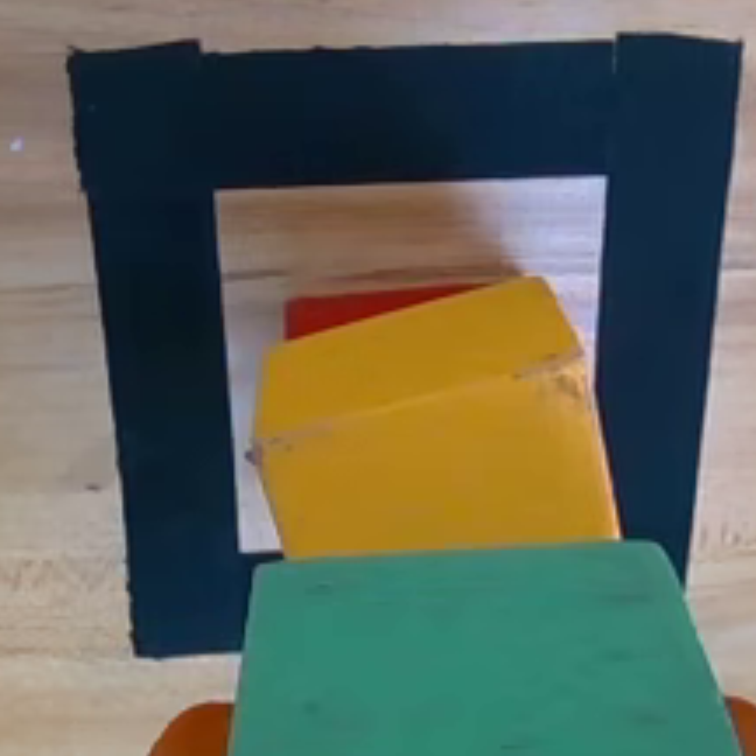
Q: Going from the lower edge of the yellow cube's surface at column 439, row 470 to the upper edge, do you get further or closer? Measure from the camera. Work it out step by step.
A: Normal (right, down, forward): [0.01, 0.24, -0.97]
Result: closer
